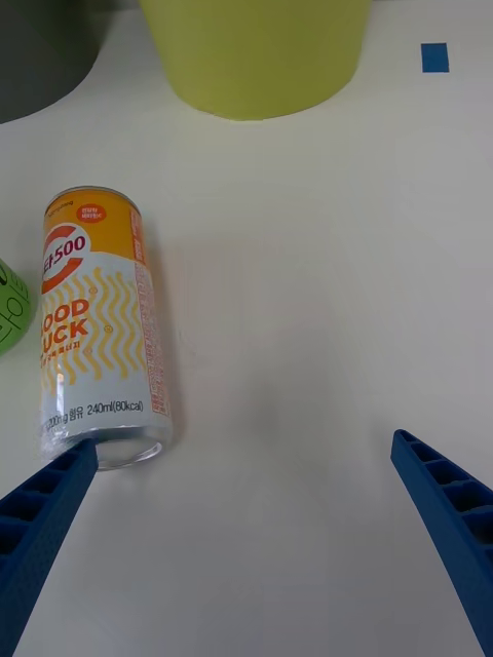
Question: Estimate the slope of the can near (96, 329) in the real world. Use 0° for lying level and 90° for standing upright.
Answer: 1 deg

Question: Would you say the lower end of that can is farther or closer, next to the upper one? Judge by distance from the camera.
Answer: closer

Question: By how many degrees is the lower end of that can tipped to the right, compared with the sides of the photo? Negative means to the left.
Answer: 5

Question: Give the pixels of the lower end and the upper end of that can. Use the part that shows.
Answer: (110, 468) and (83, 187)

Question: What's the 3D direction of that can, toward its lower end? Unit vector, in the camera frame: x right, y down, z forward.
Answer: x=0.25, y=0.85, z=-0.45

